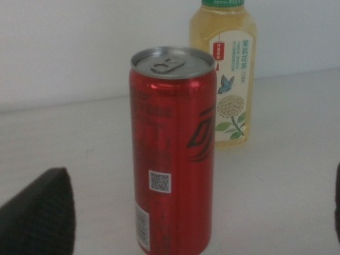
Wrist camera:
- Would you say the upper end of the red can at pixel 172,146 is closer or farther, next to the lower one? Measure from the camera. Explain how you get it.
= Ends: upper 168,47; lower 177,254
Axis, lower to upper (right, down, forward): (-0.04, -0.85, -0.53)
Result: closer
